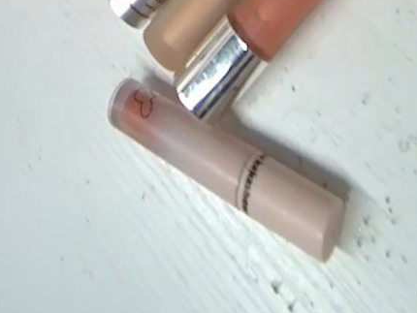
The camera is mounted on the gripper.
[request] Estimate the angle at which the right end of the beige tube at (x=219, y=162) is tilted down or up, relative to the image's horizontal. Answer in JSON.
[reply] {"direction": "down", "degrees": 32}
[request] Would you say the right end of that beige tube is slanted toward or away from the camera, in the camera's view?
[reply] toward
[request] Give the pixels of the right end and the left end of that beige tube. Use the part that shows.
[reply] (x=338, y=236) and (x=113, y=96)
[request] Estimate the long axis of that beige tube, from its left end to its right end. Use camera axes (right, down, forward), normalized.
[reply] x=0.83, y=0.40, z=-0.39
